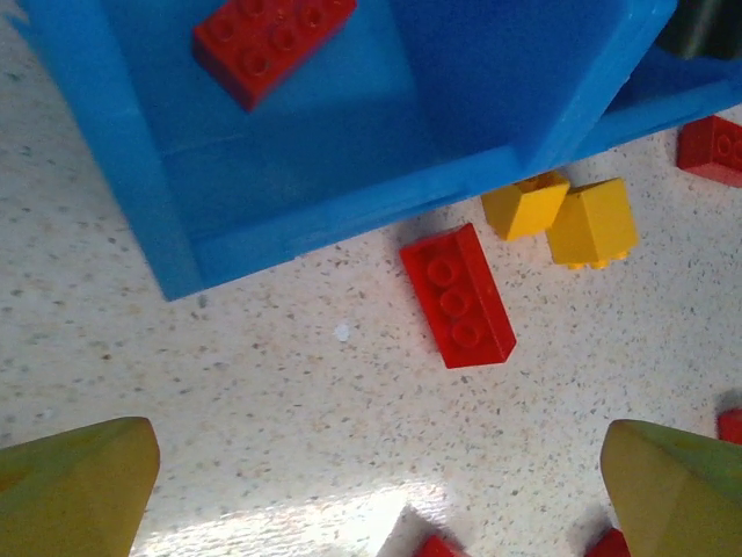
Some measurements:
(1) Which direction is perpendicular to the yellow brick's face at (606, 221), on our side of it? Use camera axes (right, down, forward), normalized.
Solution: (0.34, -0.02, -0.94)
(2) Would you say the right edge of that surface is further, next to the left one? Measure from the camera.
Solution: yes
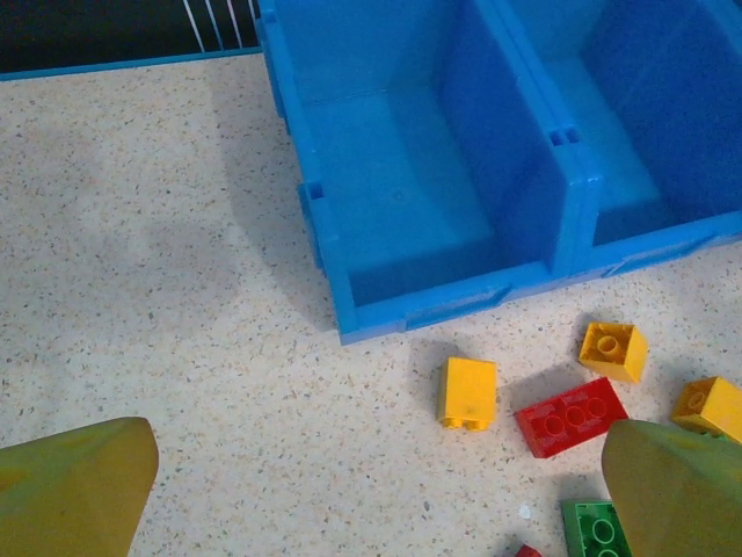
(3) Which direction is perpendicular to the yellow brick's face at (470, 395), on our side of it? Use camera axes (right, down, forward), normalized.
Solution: (0.02, -0.35, -0.94)
